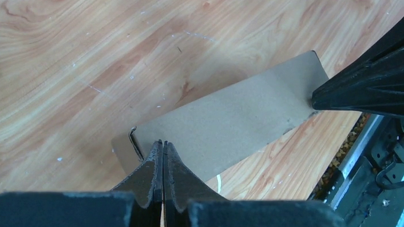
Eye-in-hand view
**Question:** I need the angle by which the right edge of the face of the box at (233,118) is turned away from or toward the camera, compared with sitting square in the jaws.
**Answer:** away from the camera by 15 deg

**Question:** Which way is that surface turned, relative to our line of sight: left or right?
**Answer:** right

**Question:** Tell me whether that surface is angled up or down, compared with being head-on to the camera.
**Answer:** up

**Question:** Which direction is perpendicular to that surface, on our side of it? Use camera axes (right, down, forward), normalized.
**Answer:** x=0.40, y=-0.31, z=-0.86

